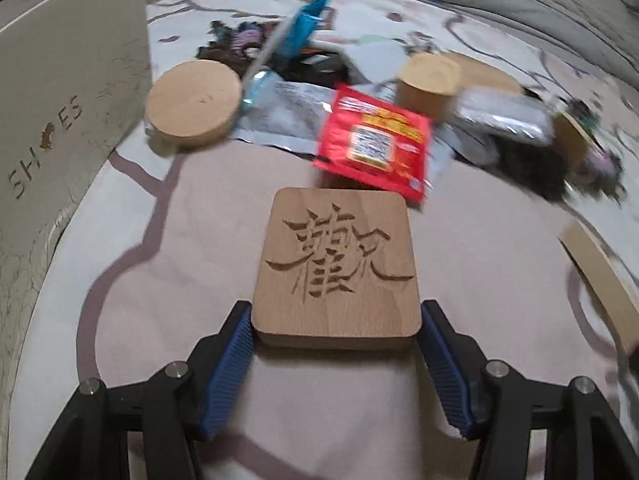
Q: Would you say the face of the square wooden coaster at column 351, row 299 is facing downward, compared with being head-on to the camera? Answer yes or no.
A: No
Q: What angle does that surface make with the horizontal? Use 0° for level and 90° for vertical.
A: 5 deg
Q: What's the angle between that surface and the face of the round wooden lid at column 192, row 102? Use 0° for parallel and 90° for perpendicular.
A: 28 deg
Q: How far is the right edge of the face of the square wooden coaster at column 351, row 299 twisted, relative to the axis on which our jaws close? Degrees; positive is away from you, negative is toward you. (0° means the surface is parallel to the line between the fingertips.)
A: 2
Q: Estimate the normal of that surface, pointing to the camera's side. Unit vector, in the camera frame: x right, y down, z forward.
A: (0.01, -0.60, -0.80)
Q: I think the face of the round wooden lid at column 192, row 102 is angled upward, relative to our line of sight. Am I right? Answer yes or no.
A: Yes
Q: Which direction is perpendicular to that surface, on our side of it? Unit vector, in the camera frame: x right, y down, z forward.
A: (0.19, -0.18, -0.96)
